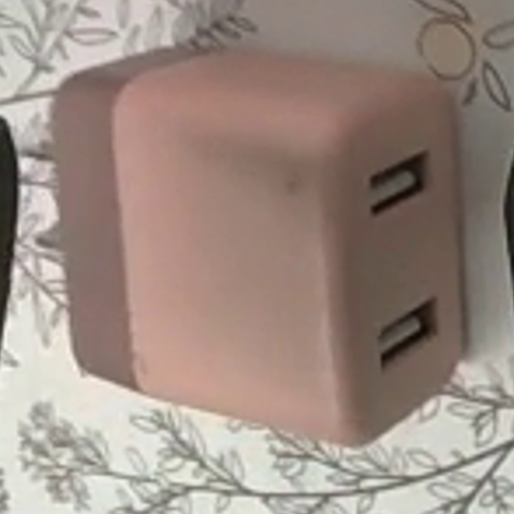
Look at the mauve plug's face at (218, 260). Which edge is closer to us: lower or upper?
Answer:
the upper edge
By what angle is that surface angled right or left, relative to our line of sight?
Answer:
41° left
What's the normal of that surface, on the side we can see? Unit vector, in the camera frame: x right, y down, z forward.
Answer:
x=-0.60, y=0.30, z=-0.74
